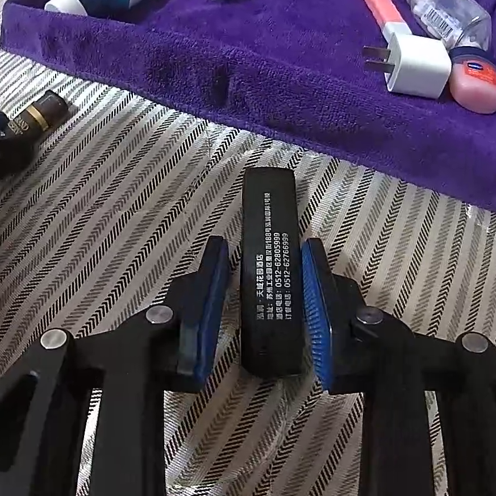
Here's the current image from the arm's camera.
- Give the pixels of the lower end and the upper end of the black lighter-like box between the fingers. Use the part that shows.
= (271, 379) and (269, 167)
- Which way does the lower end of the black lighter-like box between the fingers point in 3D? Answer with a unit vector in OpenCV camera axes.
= (-0.02, 0.93, -0.38)
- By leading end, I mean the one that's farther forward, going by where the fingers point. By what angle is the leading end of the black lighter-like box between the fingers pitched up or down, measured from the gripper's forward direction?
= 39 deg up
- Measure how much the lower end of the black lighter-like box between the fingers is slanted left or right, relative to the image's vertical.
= 0 deg
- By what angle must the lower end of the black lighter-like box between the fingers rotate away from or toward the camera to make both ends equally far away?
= turn it 20 deg away from the camera
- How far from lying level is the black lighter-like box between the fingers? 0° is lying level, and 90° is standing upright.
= 1 deg
